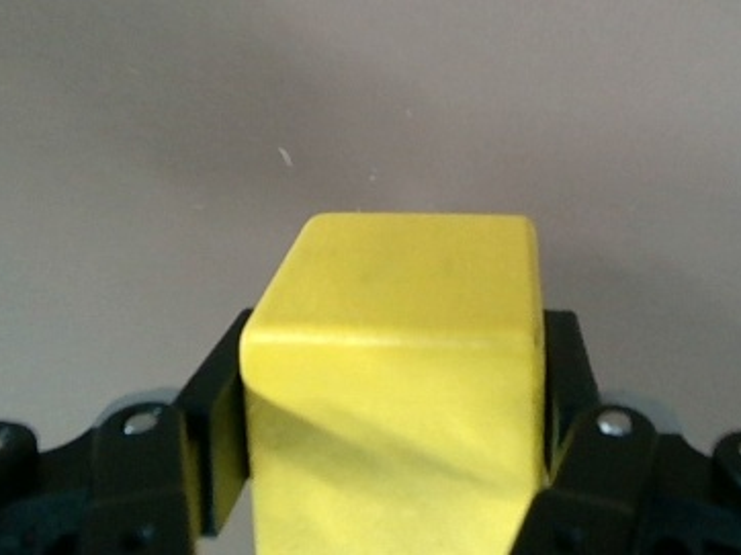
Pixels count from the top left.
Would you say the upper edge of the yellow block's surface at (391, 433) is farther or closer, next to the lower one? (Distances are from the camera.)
Closer
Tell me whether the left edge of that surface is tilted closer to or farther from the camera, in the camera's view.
Farther from the camera
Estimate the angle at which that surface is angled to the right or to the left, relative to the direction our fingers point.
7° to the left
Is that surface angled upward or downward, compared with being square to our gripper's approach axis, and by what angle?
5° downward
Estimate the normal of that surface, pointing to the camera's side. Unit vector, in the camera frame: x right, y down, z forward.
x=-0.22, y=0.44, z=-0.87
